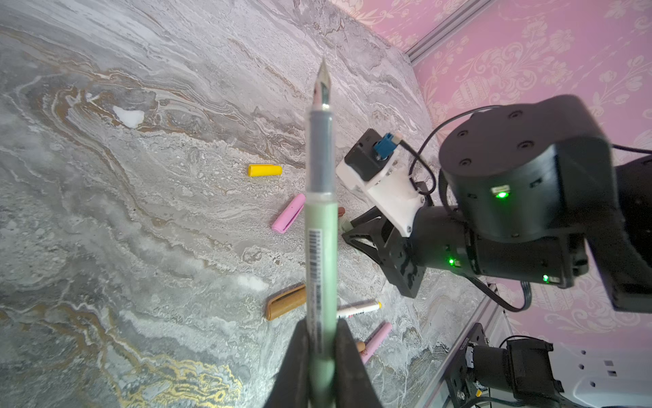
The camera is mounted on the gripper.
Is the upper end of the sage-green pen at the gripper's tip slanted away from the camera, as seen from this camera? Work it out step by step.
Ends: upper (319, 60); lower (323, 407)
Axis, lower to upper (right, down, forward): x=-0.01, y=-0.99, z=-0.13
Result: Nope

